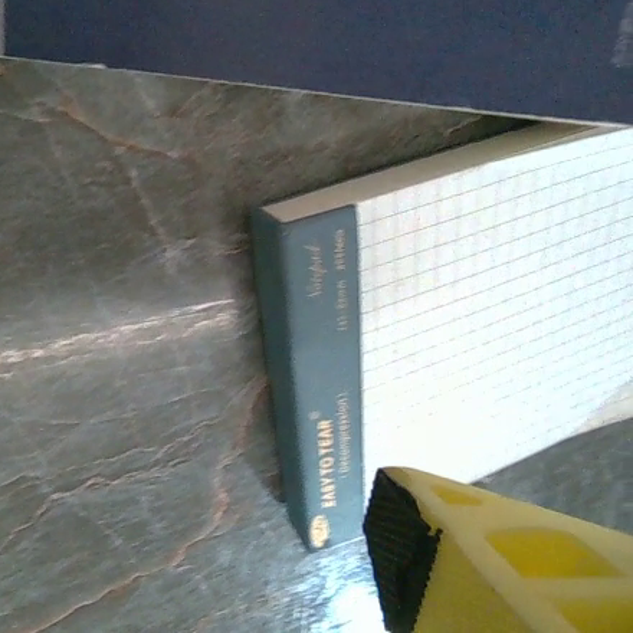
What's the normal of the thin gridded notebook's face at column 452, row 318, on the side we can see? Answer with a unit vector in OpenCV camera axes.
x=0.47, y=0.43, z=-0.77
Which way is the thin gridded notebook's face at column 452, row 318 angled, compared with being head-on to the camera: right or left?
right
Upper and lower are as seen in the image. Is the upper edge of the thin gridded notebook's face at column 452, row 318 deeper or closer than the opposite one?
closer
